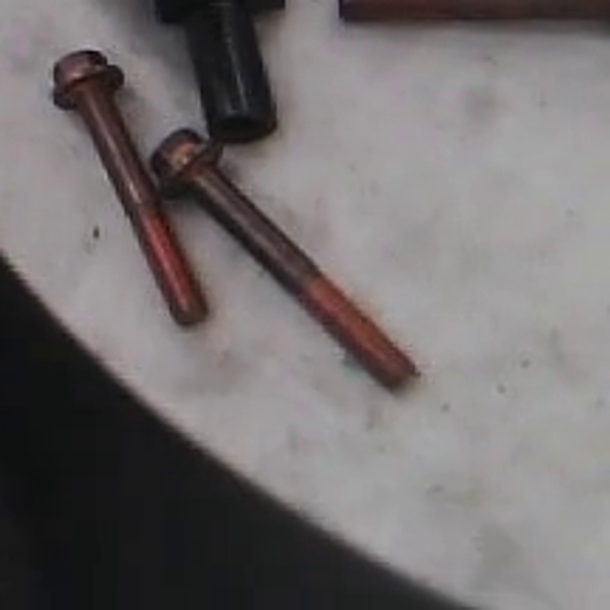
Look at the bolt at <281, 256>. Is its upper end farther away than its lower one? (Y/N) Y
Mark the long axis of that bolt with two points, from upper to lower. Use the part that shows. <166, 141> and <407, 382>
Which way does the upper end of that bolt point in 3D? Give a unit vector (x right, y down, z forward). x=-0.68, y=-0.72, z=0.15
